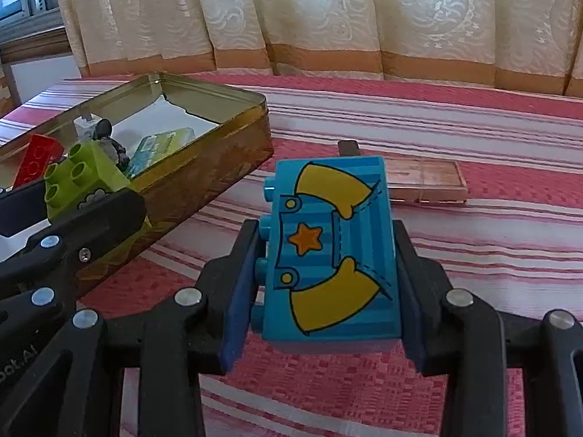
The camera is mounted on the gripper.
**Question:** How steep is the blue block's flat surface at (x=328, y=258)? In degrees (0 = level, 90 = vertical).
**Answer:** 19°

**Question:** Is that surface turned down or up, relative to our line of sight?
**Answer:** Up

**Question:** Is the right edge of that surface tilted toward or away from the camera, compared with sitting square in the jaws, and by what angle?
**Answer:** Toward the camera by 5°

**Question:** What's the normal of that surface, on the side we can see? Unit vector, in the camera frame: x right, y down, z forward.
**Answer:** x=-0.15, y=-0.47, z=-0.87

